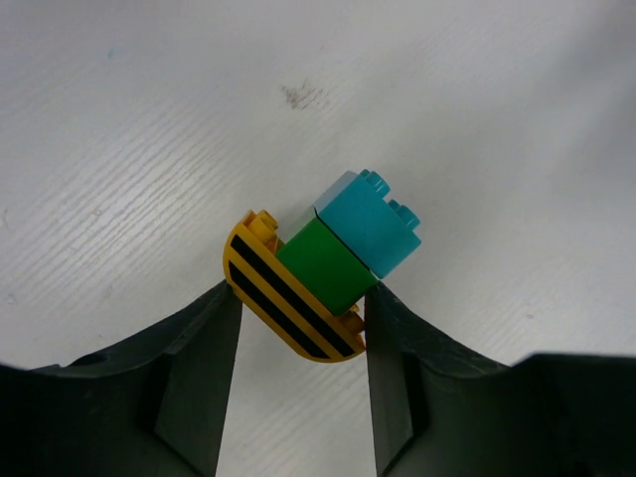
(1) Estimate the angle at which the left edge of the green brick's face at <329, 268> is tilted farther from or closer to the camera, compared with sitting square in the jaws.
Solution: Closer by 2°.
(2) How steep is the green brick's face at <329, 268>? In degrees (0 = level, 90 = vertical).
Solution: 12°.
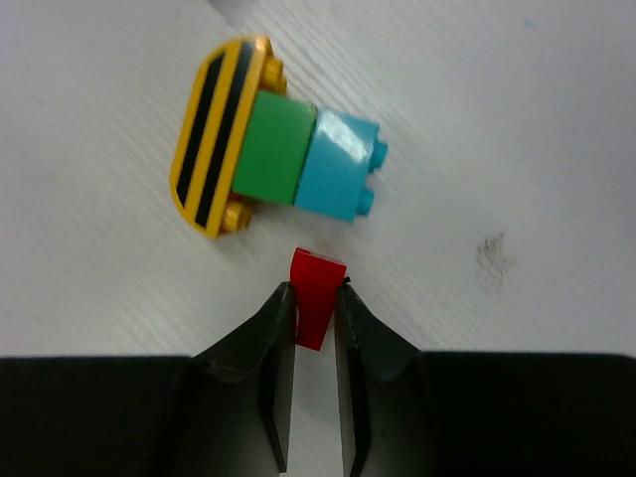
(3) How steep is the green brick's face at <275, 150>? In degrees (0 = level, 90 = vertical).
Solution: 0°.
